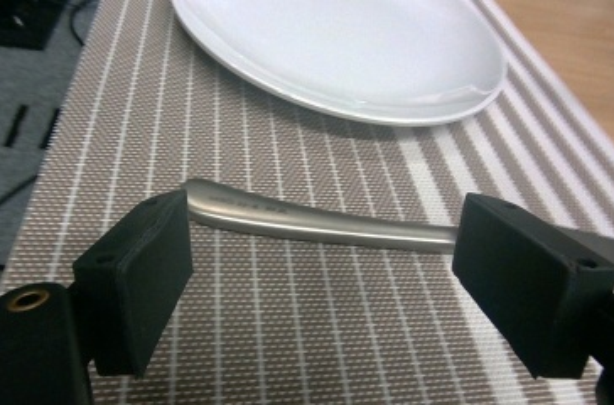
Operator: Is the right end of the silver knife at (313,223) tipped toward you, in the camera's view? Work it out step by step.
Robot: Ends: right (454,245); left (179,203)
Axis, left to right (right, down, forward): x=0.96, y=0.16, z=0.22
Result: no
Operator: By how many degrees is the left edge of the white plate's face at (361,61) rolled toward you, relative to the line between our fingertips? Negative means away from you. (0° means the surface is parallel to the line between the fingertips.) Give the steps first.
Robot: Normal (right, down, forward): x=0.21, y=-0.58, z=-0.79
Line between the fingertips: x=1.00, y=0.00, z=0.05
Result: 10
